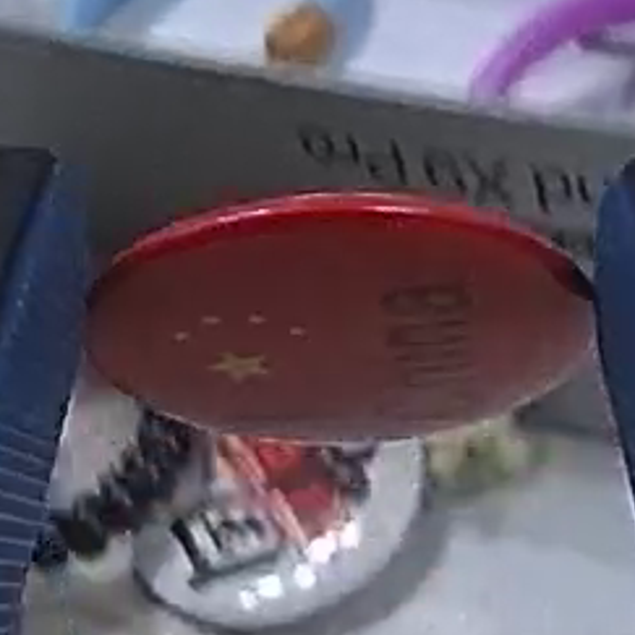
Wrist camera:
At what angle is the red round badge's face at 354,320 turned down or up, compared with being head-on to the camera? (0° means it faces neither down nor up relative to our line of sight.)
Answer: 45 deg down
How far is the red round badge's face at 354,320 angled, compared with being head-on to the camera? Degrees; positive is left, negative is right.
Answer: 1
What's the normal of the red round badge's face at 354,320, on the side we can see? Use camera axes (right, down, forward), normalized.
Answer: (-0.04, 0.70, -0.71)
